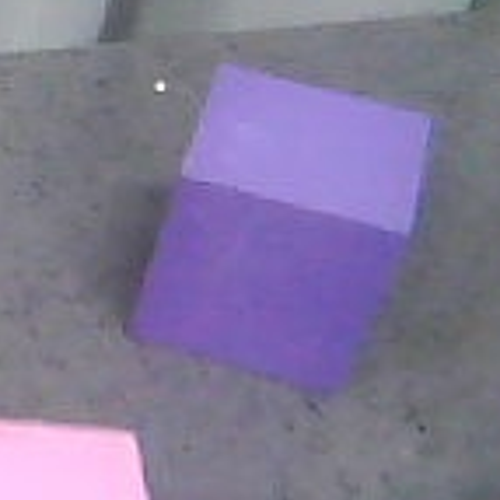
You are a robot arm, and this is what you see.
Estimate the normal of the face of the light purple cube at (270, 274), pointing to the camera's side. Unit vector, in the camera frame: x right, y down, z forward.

[-0.16, 0.57, -0.80]

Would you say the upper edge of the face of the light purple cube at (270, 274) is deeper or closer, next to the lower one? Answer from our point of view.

closer

